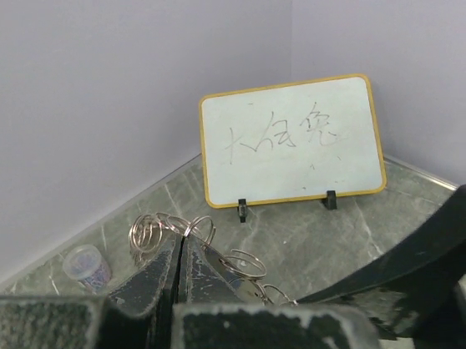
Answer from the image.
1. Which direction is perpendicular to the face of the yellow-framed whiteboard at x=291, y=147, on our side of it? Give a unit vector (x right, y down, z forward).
[-0.07, -0.23, -0.97]
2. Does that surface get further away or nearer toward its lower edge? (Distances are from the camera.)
Nearer
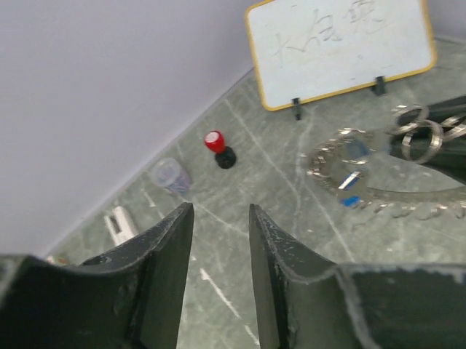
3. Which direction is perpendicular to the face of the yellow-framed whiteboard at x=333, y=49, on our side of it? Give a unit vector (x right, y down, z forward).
[-0.28, 0.04, -0.96]
